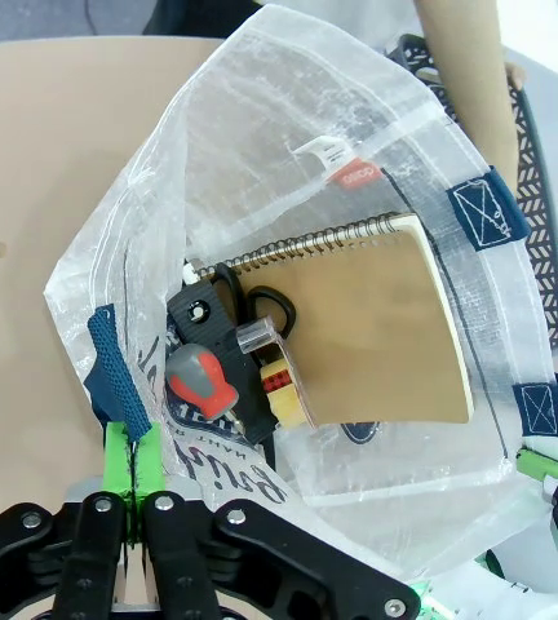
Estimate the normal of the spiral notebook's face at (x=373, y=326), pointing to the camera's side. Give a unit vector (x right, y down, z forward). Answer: (-0.51, 0.50, -0.70)
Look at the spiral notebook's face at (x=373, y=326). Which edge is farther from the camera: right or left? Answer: the left edge
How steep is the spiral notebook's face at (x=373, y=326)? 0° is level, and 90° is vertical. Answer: 71°
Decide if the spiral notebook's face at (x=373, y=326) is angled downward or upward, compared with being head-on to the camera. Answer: downward
